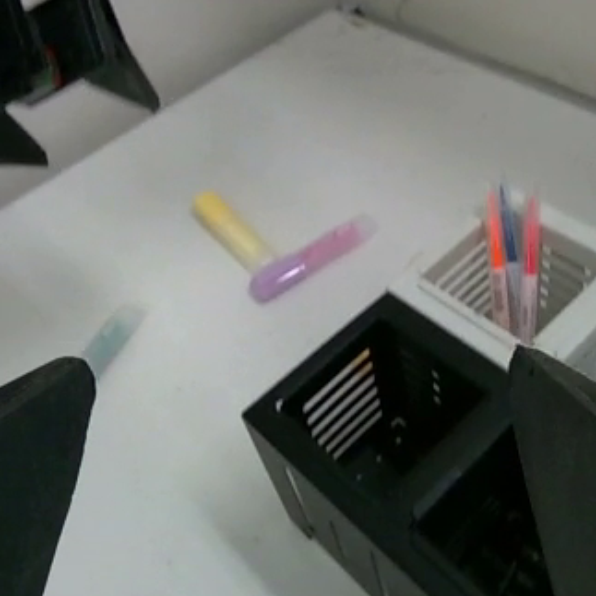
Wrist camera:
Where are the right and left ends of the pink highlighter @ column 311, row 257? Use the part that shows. column 373, row 222 and column 250, row 293
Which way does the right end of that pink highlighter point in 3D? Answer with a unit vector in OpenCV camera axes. (0.82, -0.49, 0.31)
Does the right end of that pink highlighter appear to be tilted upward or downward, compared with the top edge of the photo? upward
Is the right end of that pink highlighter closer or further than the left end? further
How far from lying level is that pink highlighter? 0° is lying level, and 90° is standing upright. 4 deg
